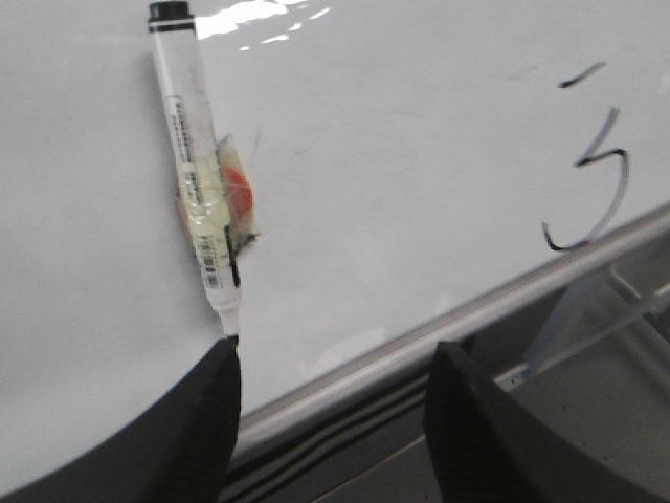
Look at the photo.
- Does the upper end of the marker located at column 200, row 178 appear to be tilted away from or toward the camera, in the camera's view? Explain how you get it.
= Ends: upper column 167, row 1; lower column 229, row 338
Axis, lower to upper (right, down, forward): x=-0.07, y=-0.90, z=-0.44
Result: Toward.
